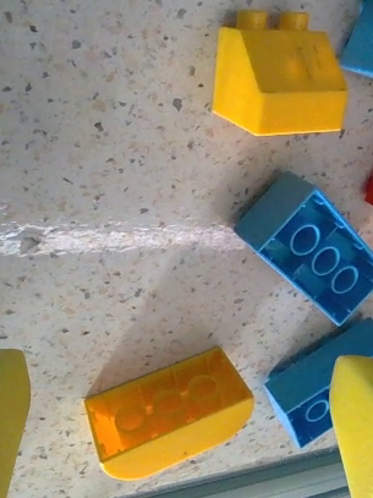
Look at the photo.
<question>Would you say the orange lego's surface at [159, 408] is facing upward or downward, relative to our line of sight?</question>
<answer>Up</answer>
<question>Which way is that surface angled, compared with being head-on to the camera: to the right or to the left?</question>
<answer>Left</answer>
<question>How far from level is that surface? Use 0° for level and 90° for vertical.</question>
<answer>88 deg</answer>
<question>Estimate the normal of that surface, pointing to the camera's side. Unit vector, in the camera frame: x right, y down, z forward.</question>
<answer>[-0.13, -0.81, -0.57]</answer>
